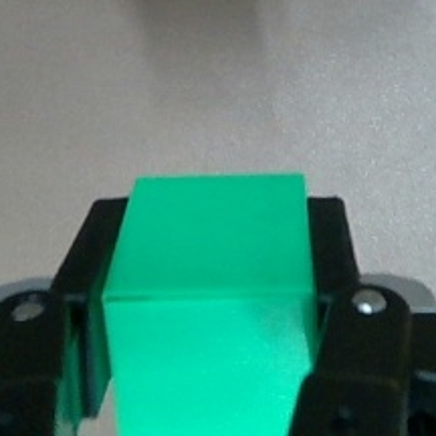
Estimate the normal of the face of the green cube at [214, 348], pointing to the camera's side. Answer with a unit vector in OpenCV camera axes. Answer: (-0.08, 0.49, -0.87)
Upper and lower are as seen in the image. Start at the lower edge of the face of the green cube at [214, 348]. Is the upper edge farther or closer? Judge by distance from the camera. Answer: closer
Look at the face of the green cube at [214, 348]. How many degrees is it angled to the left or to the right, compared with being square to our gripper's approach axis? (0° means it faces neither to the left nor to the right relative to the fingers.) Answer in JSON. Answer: {"direction": "left", "degrees": 2}
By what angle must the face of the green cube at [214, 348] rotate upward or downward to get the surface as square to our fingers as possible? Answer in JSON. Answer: {"turn": "up", "degrees": 4}
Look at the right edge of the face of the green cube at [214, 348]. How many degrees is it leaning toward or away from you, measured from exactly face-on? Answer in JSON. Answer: {"direction": "toward", "degrees": 5}
